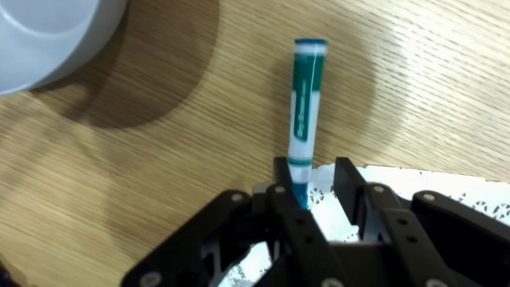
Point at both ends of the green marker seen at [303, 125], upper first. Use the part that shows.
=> [309, 38] and [297, 207]
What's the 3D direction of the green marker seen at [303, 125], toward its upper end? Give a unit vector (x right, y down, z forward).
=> [0.02, -0.96, -0.29]
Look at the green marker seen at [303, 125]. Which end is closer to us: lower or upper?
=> Upper
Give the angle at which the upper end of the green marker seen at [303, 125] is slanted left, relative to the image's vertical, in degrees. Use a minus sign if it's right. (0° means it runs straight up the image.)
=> -4
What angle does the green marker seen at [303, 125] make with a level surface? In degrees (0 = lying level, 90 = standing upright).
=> 3°
